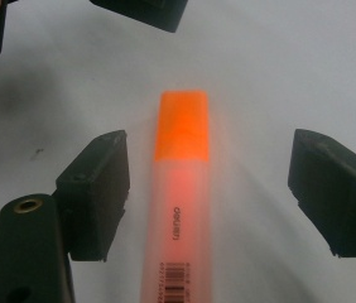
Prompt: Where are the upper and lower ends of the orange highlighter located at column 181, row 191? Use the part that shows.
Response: column 183, row 90 and column 178, row 302

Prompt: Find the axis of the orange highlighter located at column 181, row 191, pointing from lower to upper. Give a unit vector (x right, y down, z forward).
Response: x=0.03, y=-0.86, z=0.50

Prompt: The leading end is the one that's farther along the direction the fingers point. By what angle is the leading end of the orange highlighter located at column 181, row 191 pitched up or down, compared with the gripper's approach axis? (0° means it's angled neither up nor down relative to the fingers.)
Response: 42 degrees up

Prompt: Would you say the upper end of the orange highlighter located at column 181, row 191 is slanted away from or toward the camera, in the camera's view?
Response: Away

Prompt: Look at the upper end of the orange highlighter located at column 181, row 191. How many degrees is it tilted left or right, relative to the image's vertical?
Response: 1 degree right

